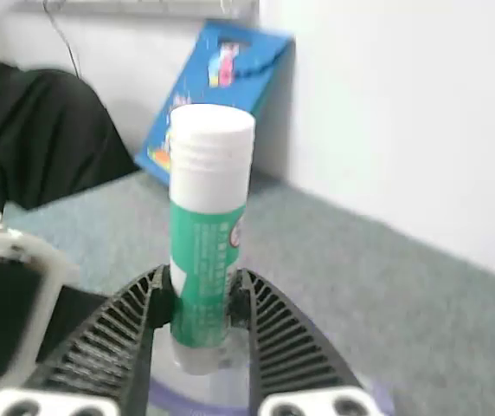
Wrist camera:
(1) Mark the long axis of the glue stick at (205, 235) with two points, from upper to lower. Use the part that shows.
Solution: (212, 104) and (197, 374)
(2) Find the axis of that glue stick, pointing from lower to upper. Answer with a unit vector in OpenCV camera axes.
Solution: (0.10, -0.88, -0.47)
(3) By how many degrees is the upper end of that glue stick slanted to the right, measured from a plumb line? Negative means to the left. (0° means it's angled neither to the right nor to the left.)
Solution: 8
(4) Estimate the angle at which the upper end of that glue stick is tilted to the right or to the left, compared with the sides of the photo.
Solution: 3° right
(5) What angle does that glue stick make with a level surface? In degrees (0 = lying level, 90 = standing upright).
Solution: 82°
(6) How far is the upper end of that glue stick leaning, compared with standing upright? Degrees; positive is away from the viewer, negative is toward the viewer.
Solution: 3
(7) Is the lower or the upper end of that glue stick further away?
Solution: Lower
